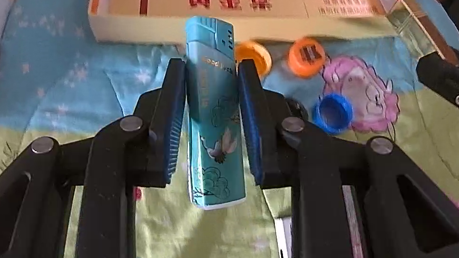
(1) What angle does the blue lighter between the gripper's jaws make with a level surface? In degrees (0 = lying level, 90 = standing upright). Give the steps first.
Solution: Ends: lower x=216, y=208; upper x=209, y=16
Axis, upper to lower (right, down, forward): x=0.05, y=1.00, z=-0.07
Up: x=0.18, y=-0.30, z=-0.94
Result: 13 degrees
